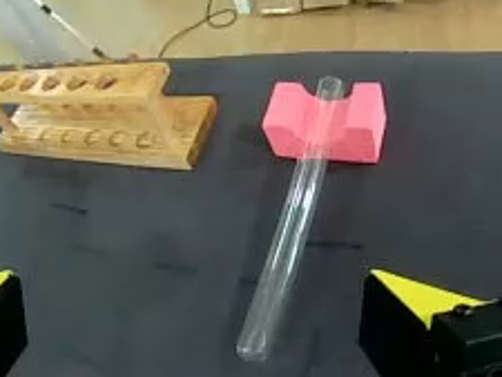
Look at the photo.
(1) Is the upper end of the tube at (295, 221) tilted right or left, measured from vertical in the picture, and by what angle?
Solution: 17 degrees right
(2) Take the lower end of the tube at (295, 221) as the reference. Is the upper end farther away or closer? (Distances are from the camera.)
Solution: farther away
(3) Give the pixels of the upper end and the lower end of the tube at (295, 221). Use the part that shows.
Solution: (334, 77) and (249, 361)
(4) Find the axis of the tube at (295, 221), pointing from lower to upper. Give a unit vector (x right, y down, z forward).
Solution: [0.30, -0.88, 0.37]
